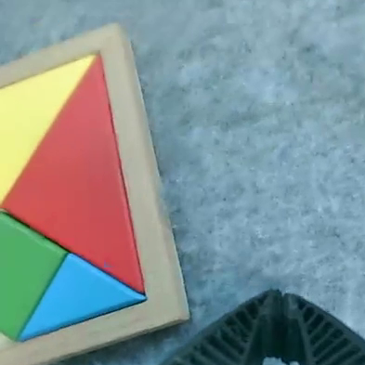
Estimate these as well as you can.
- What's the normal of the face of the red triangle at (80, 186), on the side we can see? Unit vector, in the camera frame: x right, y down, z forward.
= (-0.39, -0.31, -0.87)
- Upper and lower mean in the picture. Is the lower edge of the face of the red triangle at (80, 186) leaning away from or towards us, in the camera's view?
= Towards.
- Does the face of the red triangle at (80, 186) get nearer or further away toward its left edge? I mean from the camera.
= Further away.
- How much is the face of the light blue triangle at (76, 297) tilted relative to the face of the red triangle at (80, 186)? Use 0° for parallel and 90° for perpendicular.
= 3 deg.
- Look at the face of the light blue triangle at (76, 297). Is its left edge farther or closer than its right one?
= Farther.
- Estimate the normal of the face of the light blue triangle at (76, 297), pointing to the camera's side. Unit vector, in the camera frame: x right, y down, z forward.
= (-0.40, -0.27, -0.88)
